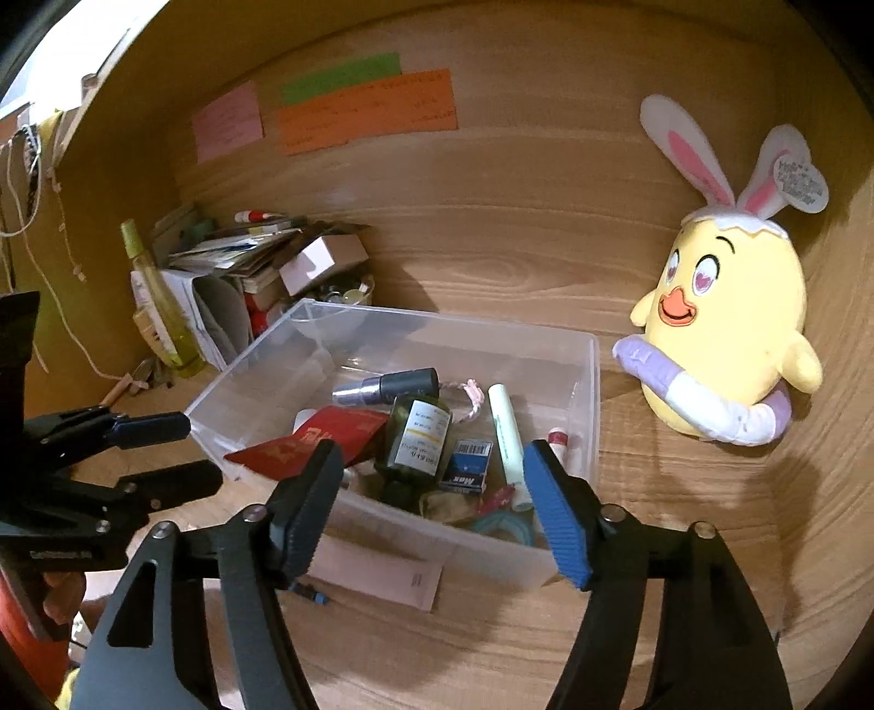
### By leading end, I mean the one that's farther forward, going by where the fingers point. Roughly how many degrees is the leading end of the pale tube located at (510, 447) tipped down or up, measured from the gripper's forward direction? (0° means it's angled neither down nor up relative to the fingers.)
26 degrees up.

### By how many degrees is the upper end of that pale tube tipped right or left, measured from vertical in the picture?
12 degrees left.

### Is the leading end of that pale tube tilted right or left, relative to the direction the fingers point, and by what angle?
2 degrees left.

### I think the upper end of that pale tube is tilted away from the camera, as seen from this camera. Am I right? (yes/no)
Yes.

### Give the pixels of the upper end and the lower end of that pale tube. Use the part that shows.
(495, 384) and (523, 511)

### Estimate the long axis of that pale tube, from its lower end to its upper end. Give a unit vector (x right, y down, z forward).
[-0.04, -0.64, 0.77]

